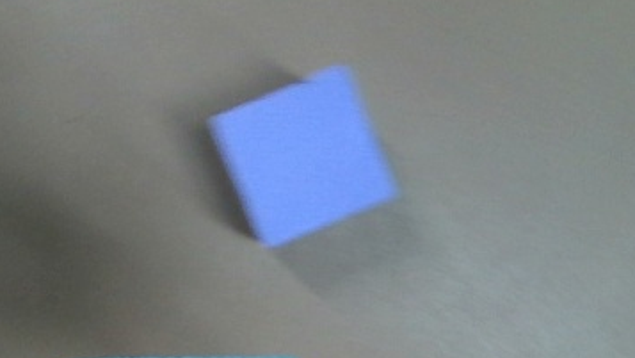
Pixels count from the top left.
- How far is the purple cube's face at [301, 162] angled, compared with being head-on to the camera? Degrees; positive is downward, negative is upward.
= -5
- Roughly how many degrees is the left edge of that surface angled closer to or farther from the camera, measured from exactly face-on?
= Closer by 4 degrees.
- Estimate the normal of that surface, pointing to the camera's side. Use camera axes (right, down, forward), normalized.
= [0.09, -0.06, -0.99]
